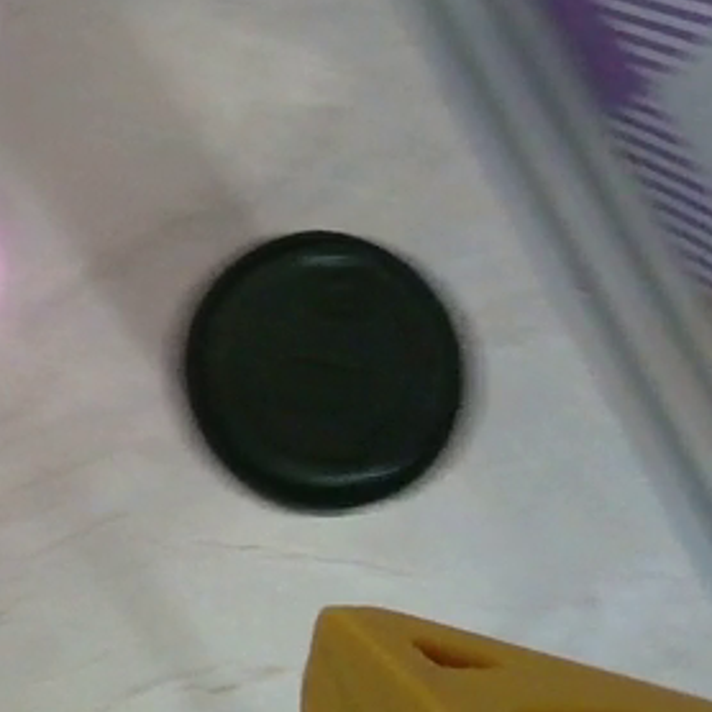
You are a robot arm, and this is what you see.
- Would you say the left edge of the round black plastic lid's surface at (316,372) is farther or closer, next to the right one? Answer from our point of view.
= Closer
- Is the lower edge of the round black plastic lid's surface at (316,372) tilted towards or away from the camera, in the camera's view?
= Towards
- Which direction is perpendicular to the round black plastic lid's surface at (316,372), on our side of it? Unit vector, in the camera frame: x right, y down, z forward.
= x=0.19, y=-0.19, z=-0.96
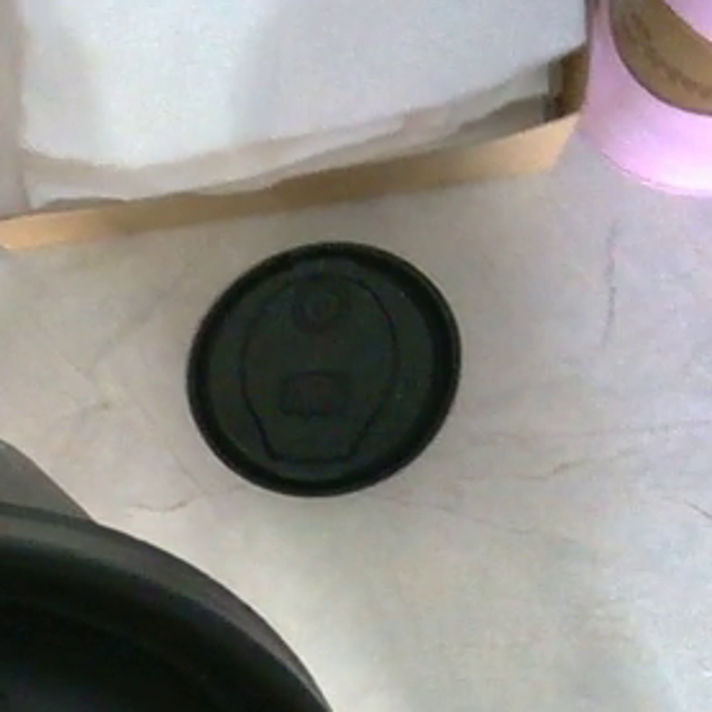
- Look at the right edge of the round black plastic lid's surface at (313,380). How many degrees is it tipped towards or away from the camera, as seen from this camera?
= 2° towards
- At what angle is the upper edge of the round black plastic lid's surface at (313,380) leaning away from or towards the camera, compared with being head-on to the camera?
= 5° away
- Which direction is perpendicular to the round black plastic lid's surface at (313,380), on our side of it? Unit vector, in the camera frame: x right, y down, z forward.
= x=0.01, y=-0.10, z=-0.99
